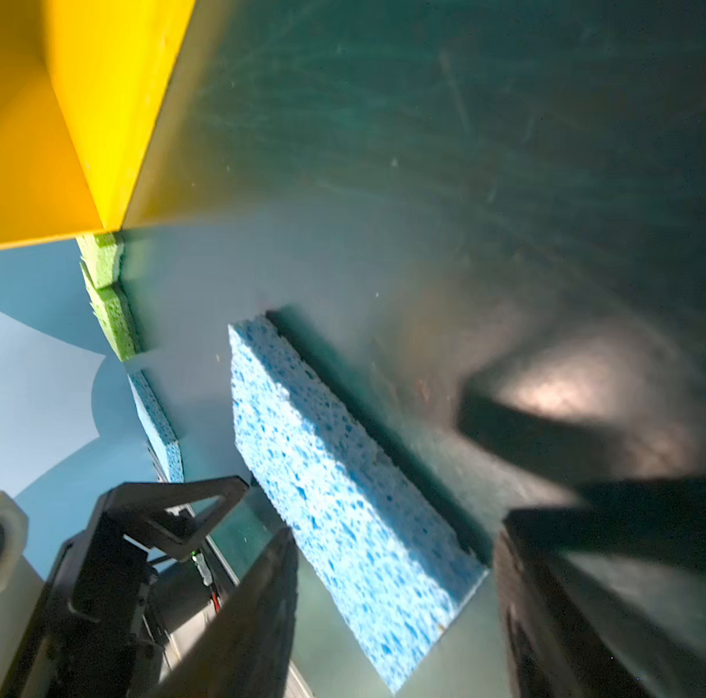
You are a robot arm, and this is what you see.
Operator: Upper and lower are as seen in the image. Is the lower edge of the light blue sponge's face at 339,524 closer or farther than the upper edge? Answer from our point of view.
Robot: farther
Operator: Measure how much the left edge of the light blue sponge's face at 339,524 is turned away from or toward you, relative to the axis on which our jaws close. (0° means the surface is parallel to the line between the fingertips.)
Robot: away from me by 46°
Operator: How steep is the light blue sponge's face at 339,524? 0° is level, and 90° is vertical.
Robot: 1°
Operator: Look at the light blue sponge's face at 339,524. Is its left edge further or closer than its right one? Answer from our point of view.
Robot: further
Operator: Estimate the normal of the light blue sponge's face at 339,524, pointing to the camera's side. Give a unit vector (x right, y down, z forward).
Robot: x=-0.77, y=0.32, z=-0.56
